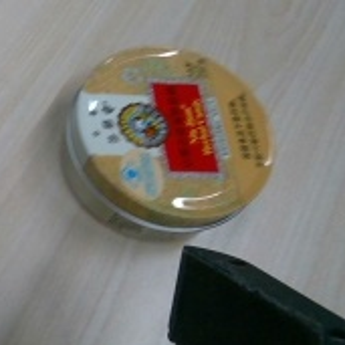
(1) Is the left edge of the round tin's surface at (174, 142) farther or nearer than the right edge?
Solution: Nearer.
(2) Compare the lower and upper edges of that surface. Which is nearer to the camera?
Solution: The lower edge.
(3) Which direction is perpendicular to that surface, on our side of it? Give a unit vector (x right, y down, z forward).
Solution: [0.45, -0.46, -0.76]
